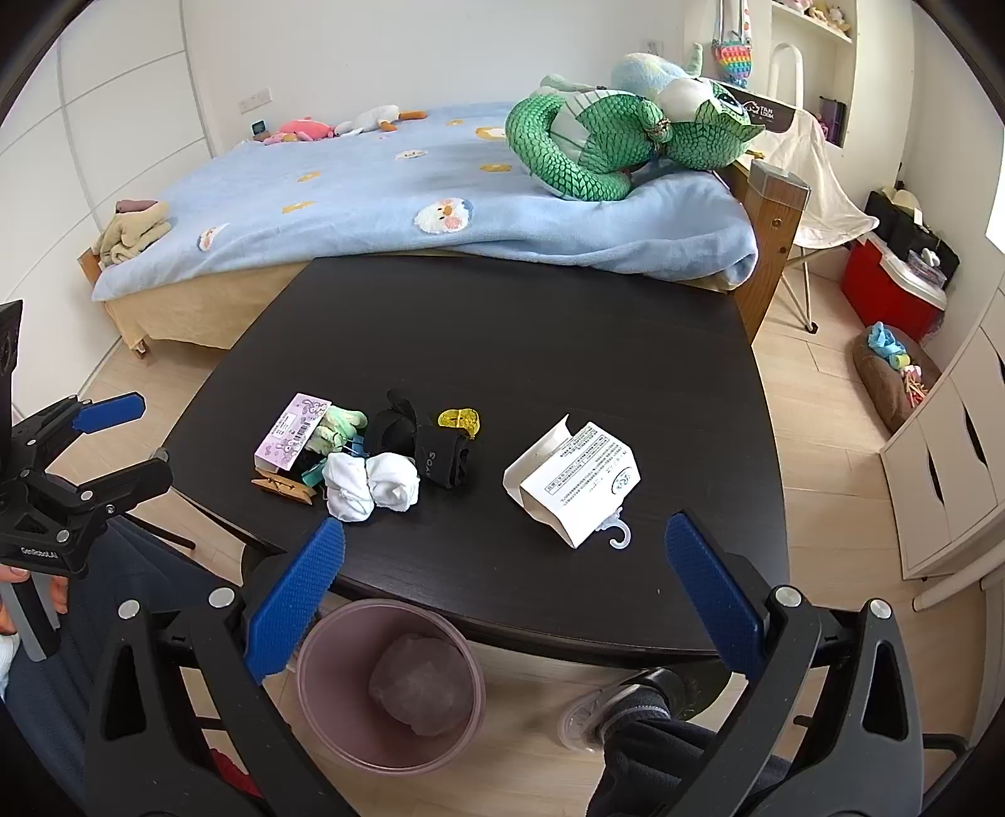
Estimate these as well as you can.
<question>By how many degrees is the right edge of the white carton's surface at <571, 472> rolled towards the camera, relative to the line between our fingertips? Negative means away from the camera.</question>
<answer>8</answer>
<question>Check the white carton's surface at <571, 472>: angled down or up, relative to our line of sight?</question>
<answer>up</answer>
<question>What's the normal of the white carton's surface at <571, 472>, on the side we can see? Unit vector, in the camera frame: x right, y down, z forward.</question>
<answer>x=-0.13, y=-0.64, z=-0.75</answer>
